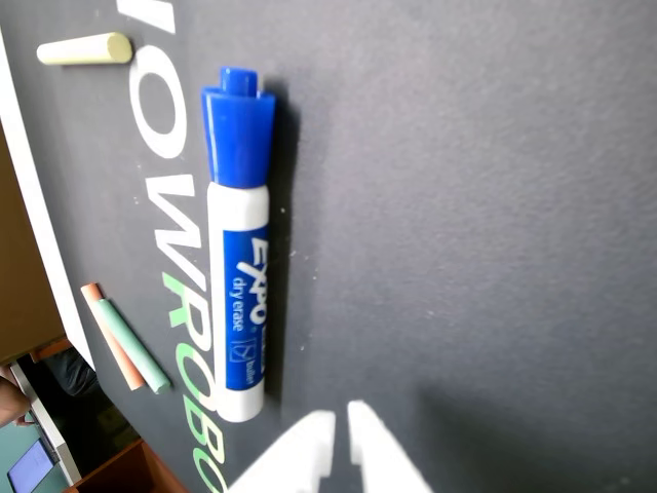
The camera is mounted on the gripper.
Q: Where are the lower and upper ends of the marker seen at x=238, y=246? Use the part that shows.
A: x=241, y=421 and x=235, y=67
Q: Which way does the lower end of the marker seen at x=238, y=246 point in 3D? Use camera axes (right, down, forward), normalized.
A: x=-0.10, y=0.88, z=0.46
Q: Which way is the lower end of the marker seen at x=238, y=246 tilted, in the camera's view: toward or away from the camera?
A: Away from the camera.
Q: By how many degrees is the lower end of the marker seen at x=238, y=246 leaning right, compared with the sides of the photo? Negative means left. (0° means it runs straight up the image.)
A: 1
